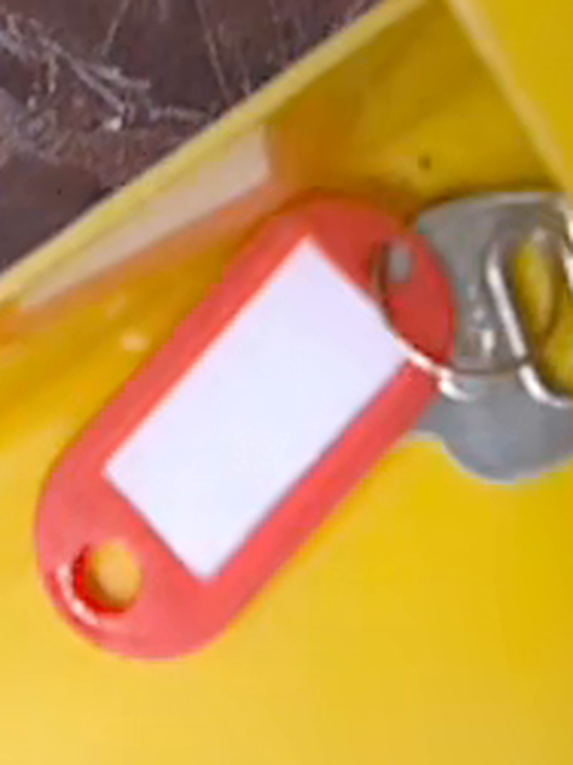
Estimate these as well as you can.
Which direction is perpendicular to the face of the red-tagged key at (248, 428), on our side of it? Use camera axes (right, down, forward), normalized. x=-0.11, y=0.07, z=-0.99
